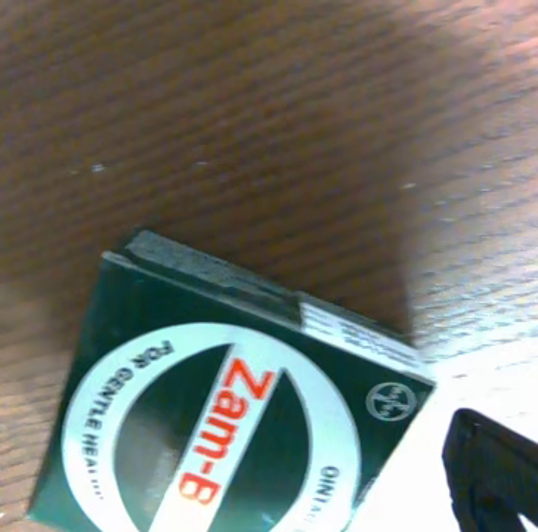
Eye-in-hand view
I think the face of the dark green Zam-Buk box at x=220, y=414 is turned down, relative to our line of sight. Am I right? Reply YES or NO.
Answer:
YES
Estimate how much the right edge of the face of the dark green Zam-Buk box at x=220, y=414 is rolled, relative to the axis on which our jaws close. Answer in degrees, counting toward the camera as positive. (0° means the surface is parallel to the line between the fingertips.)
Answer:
5
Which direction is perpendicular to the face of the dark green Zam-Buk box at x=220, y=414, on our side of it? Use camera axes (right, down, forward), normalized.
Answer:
x=0.05, y=0.20, z=-0.98
